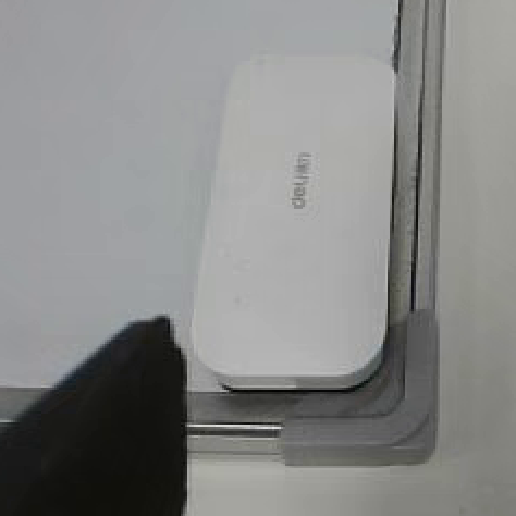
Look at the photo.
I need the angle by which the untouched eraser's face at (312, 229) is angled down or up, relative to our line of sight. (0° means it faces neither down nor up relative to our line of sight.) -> 38 deg up
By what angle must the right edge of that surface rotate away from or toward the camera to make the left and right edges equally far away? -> Turn it 8 deg away from the camera
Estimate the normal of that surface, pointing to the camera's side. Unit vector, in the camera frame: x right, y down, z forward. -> x=-0.15, y=-0.60, z=-0.79
